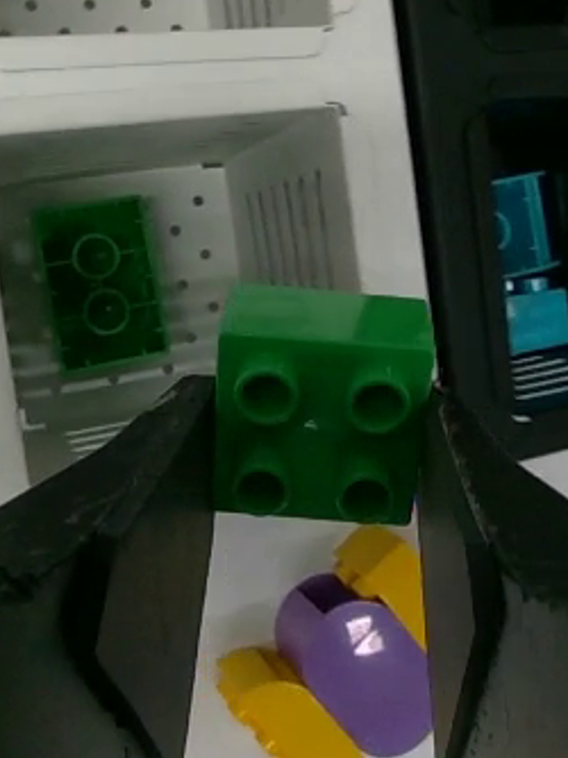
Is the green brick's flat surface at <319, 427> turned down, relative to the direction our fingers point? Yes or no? No
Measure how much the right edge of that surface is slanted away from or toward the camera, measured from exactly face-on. 2 deg toward the camera
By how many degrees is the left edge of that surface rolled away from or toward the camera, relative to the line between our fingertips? 1 deg toward the camera
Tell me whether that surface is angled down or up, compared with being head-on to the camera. Down
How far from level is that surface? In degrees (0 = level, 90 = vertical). 29 deg
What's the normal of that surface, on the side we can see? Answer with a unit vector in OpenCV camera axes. x=-0.06, y=0.42, z=-0.91
